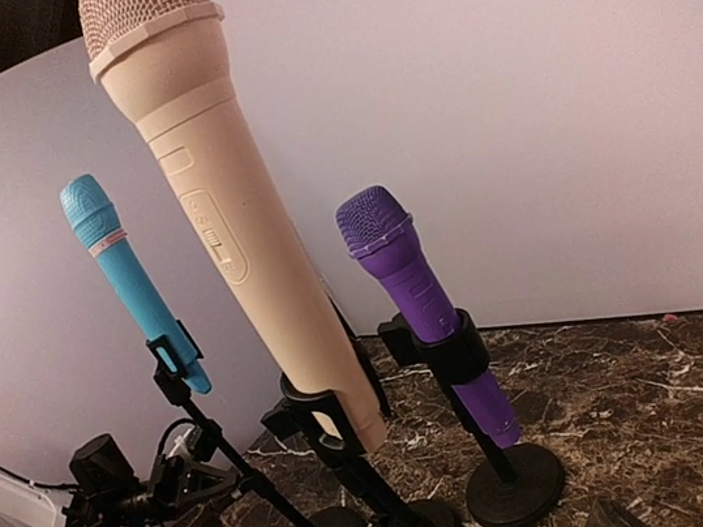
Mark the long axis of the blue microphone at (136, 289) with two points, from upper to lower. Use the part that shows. (71, 182) and (210, 389)
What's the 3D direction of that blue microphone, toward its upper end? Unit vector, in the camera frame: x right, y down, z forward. [-0.47, -0.83, -0.29]
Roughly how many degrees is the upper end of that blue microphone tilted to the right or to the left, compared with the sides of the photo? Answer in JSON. {"direction": "left", "degrees": 34}
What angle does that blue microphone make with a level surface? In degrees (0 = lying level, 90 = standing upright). 86 degrees
